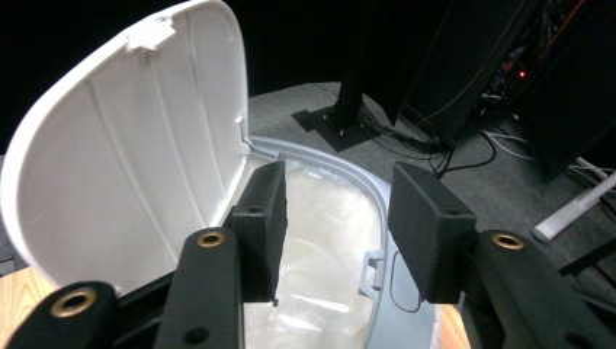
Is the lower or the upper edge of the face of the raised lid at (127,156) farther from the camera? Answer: Lower
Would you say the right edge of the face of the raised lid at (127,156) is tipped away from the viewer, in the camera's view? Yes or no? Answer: Yes
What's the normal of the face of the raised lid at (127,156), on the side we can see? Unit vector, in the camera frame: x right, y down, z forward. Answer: [0.96, 0.26, -0.10]
